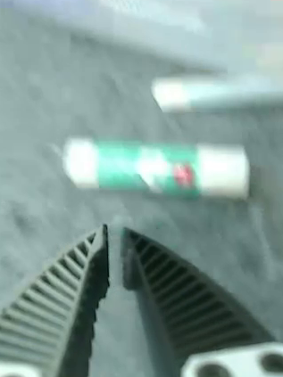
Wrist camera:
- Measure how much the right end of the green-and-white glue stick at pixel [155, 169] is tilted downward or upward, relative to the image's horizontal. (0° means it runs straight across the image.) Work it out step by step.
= Ends: right [249, 176]; left [63, 162]
Result: down by 4 degrees
